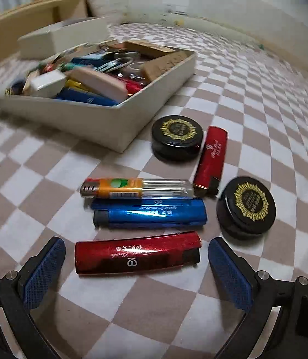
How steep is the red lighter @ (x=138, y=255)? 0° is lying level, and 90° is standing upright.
1 degree.

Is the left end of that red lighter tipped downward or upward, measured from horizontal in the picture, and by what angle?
Down by 7 degrees.

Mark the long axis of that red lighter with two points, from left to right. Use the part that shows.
(x=74, y=260) and (x=201, y=244)

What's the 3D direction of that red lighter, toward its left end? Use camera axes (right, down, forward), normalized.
x=-0.98, y=0.11, z=-0.15

